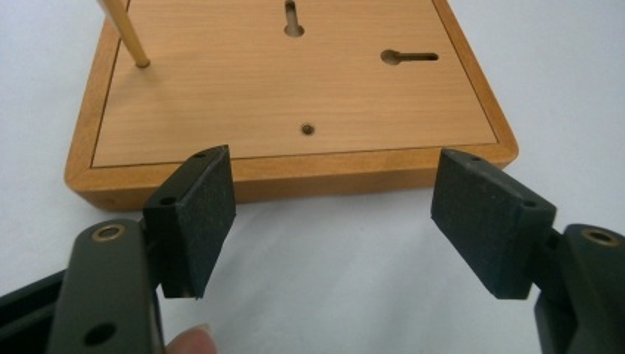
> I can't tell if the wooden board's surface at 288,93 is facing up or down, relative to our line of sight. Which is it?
Up.
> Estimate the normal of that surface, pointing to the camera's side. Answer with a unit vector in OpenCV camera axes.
x=0.09, y=-0.46, z=-0.88
